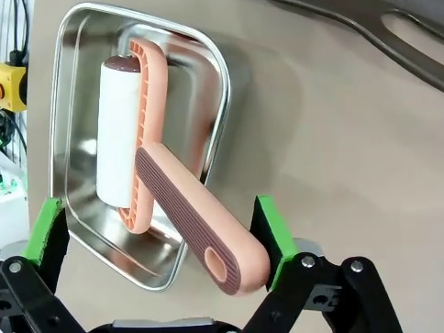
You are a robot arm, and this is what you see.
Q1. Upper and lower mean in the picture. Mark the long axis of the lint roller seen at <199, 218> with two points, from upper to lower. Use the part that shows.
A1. <142, 145> and <257, 290>

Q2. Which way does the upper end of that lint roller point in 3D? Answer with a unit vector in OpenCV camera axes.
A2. x=-0.52, y=-0.48, z=0.71

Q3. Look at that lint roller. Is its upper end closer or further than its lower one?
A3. further

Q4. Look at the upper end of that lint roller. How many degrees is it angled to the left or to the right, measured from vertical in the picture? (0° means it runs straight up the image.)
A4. 38 degrees to the left

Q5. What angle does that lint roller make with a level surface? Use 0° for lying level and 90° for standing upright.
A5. 33 degrees

